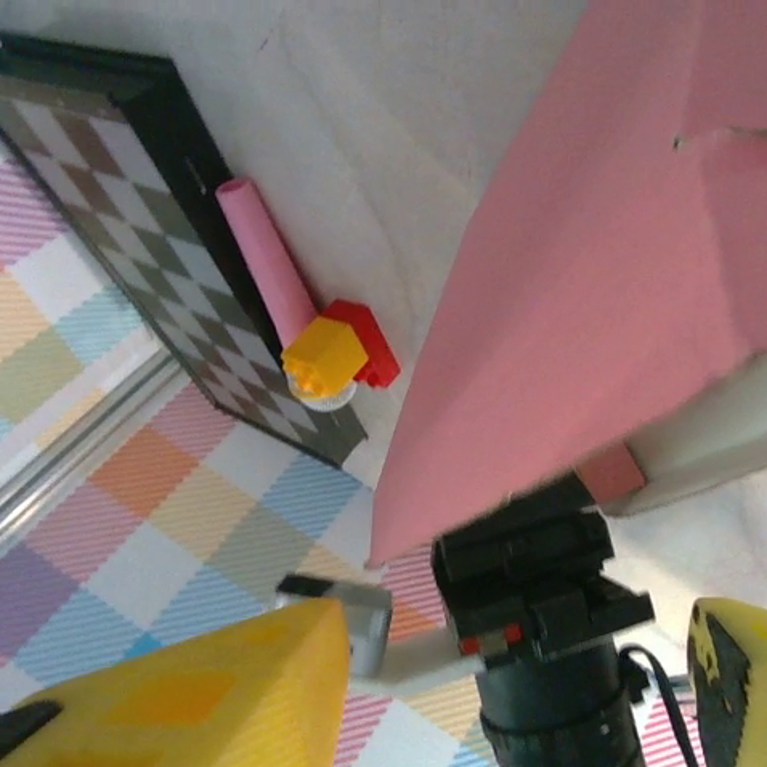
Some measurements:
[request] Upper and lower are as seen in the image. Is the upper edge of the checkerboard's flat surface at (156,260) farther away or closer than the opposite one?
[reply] closer
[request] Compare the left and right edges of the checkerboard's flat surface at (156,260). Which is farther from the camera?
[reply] left
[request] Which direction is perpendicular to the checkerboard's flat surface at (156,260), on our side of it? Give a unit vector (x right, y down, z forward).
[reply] x=-0.59, y=0.70, z=-0.40
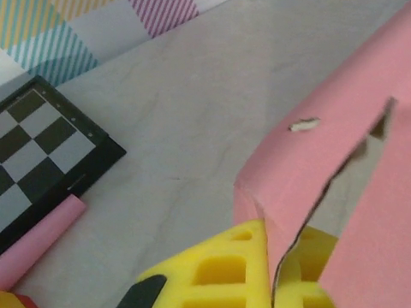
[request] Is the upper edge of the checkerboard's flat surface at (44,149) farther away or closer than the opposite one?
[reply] farther away
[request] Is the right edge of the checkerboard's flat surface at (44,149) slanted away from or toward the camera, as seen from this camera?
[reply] toward
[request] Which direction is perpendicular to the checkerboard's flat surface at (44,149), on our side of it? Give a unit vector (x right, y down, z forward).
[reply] x=-0.31, y=-0.48, z=-0.82
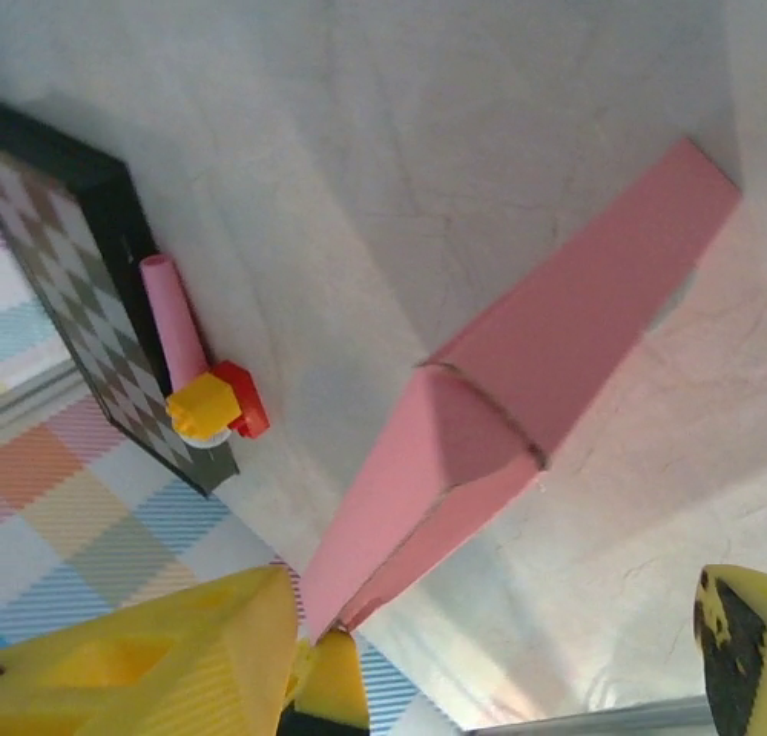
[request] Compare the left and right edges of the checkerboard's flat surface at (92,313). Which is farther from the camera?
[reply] left
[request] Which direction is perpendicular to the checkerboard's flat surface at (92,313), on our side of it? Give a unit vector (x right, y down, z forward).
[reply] x=-0.65, y=0.55, z=-0.52
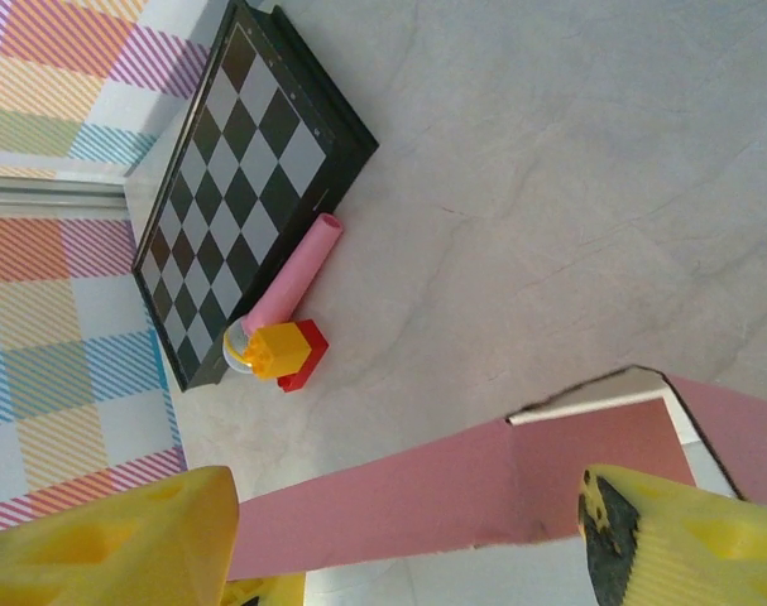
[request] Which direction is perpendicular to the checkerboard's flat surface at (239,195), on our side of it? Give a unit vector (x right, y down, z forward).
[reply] x=-0.68, y=0.11, z=-0.72
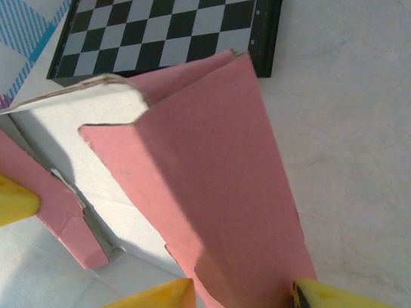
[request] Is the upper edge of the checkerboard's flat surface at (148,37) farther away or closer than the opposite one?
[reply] farther away
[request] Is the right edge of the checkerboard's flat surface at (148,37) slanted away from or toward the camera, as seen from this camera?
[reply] toward
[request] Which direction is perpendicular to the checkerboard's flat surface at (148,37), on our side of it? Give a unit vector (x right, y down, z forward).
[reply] x=-0.46, y=-0.33, z=-0.82
